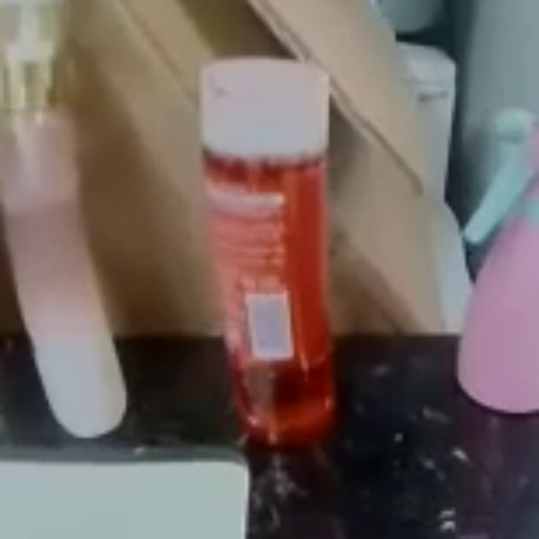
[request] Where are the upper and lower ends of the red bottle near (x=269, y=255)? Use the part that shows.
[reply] (x=265, y=57) and (x=295, y=447)
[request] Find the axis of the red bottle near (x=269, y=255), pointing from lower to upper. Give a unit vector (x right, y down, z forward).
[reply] x=-0.08, y=-0.88, z=-0.47
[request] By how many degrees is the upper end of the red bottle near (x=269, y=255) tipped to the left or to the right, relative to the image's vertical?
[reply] to the left by 4 degrees
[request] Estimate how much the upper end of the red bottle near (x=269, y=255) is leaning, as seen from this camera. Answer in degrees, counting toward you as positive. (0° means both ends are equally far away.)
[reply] 30
